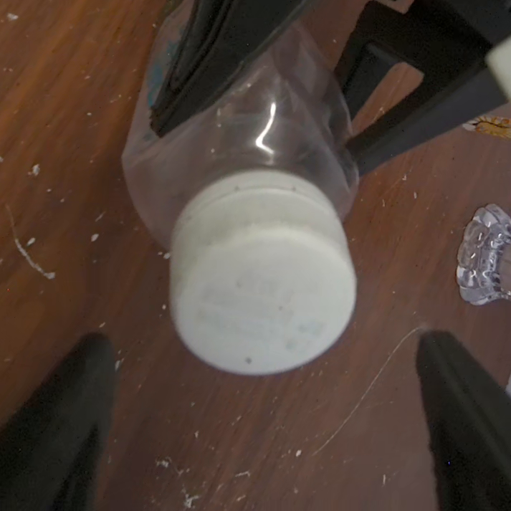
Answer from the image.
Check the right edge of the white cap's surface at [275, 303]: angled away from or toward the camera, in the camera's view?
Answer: Away.
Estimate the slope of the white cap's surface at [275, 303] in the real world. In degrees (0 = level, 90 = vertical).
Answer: 36 degrees.
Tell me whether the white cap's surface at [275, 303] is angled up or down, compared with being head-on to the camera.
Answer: Down.
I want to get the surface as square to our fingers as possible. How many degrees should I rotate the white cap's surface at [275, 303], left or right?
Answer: Turn it 6 degrees left.
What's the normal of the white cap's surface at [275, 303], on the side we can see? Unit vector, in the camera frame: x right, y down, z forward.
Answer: [0.10, 0.58, -0.81]
